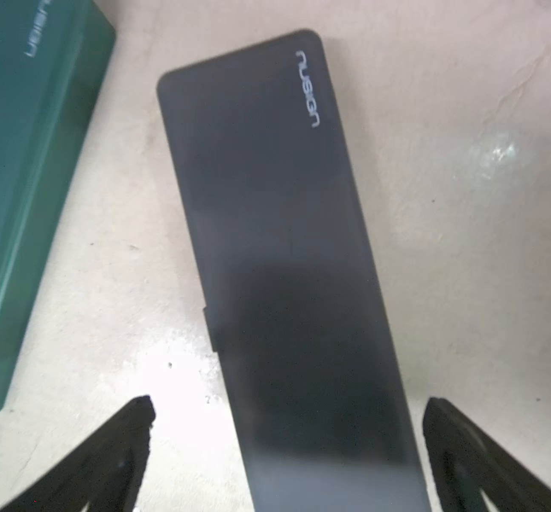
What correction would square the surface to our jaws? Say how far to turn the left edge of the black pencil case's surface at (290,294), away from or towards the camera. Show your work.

Normal (right, down, forward): [-0.06, 0.01, -1.00]
Line between the fingertips: [1.00, 0.01, -0.05]
Result: Turn it towards the camera by 1 deg

